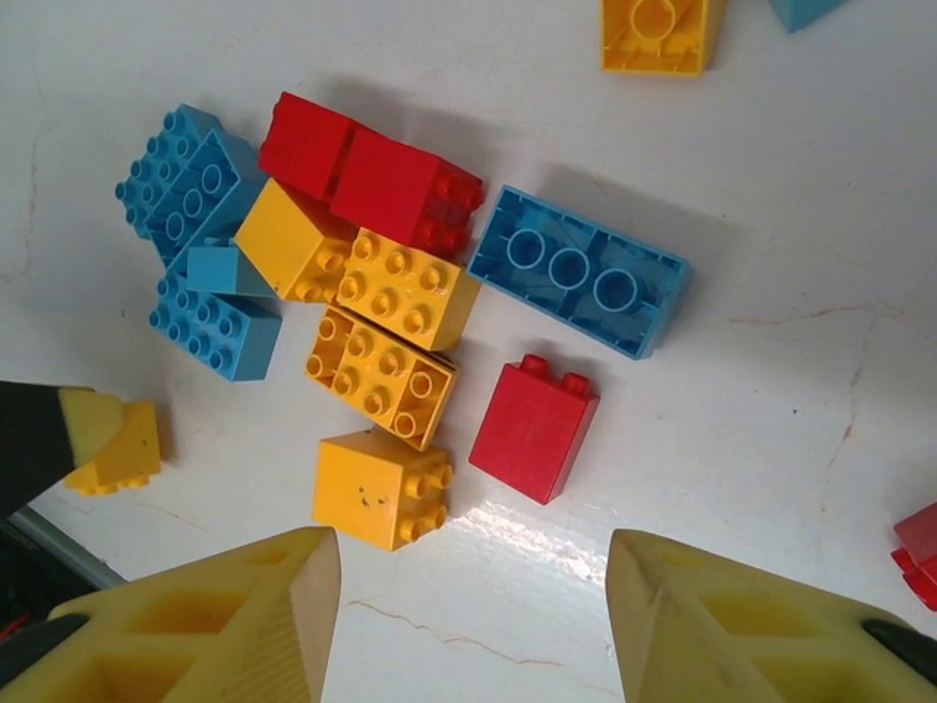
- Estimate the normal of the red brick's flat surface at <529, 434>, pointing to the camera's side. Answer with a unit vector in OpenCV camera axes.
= [-0.48, 0.01, -0.88]
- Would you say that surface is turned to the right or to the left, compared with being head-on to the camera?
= Left.
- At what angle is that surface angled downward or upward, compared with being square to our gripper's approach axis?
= Up by 26 degrees.
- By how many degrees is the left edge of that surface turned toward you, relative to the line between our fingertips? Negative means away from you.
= -28
